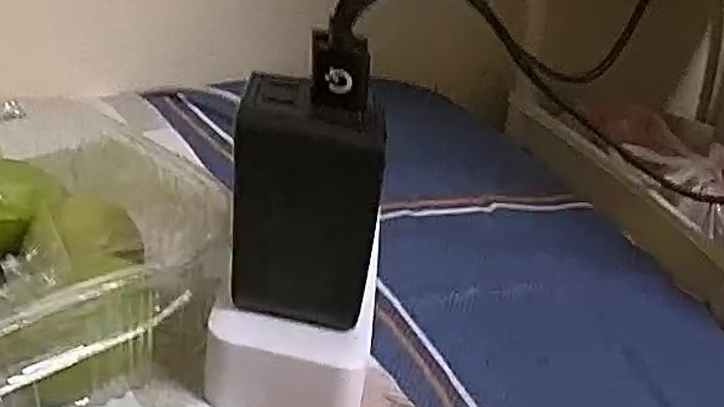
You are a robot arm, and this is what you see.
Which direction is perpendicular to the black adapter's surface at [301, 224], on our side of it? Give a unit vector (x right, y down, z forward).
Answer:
(0.00, 0.46, -0.89)
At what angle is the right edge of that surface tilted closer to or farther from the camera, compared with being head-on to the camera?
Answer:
4 degrees closer to the camera
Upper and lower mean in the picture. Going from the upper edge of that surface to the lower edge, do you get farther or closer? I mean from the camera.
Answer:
farther
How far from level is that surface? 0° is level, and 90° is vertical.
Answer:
89 degrees
